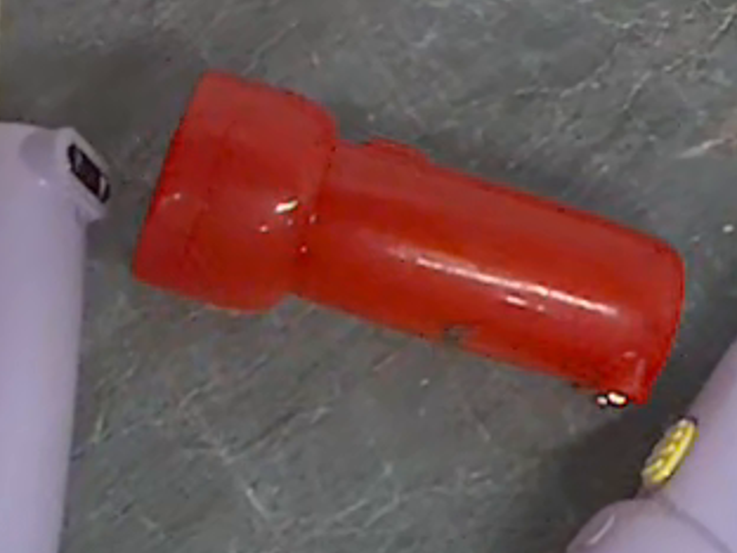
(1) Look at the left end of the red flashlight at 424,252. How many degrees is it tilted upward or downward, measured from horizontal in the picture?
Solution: Up by 17 degrees.
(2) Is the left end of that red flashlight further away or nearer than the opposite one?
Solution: Nearer.
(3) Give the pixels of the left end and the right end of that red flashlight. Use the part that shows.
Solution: 160,169 and 676,331
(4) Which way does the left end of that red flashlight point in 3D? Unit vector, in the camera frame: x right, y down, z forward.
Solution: (-0.95, -0.30, -0.13)
